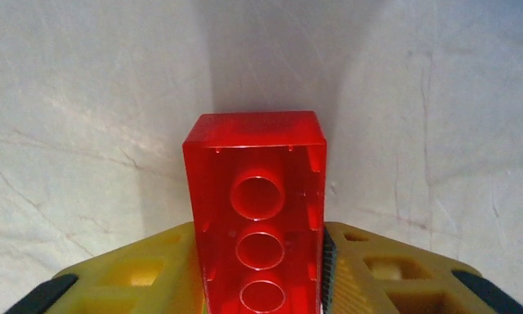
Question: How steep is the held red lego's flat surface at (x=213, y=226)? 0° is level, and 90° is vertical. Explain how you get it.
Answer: Normal (right, down, forward): [0.00, 0.42, -0.91]
Up: [-0.01, 0.46, -0.89]
Result: 2 degrees

